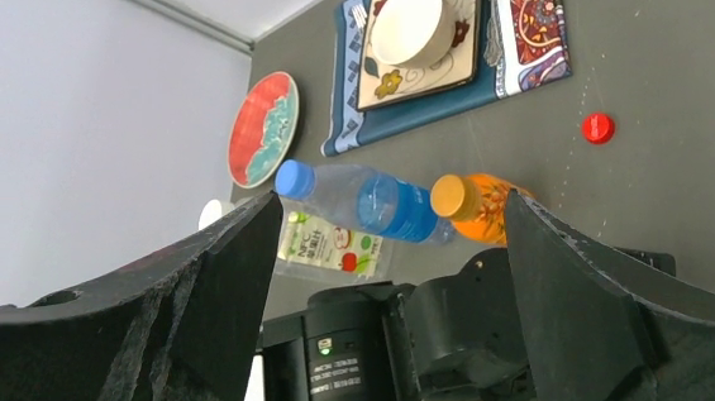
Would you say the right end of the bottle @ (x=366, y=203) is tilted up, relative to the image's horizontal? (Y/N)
N
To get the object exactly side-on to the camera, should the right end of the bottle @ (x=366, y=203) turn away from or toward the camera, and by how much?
Turn it 35 deg toward the camera
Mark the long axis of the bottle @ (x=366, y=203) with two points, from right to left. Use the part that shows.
(x=456, y=231) and (x=276, y=174)
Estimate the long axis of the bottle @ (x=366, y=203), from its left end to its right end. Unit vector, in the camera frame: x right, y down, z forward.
x=0.80, y=0.26, z=0.54
